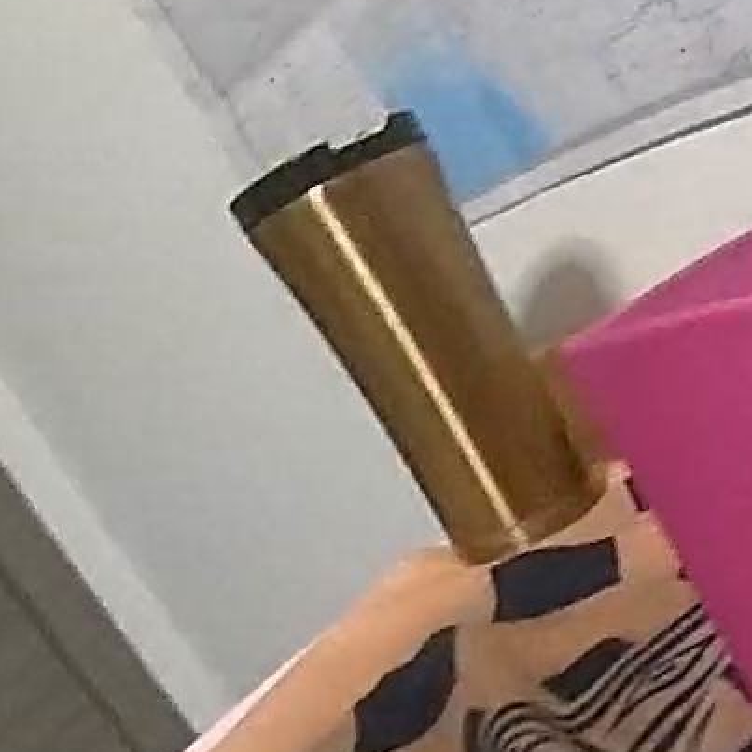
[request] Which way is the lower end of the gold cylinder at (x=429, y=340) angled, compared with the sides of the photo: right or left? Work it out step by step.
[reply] Ends: lower (x=541, y=540); upper (x=314, y=148)
Result: right
